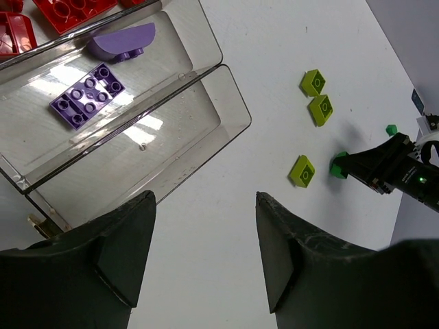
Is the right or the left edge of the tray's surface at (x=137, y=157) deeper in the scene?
The right edge.
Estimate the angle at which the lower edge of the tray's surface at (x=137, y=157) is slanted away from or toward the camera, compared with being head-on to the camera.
Away from the camera by 5 degrees.
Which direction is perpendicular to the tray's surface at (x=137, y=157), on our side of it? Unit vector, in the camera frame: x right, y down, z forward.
(0.60, 0.10, -0.79)
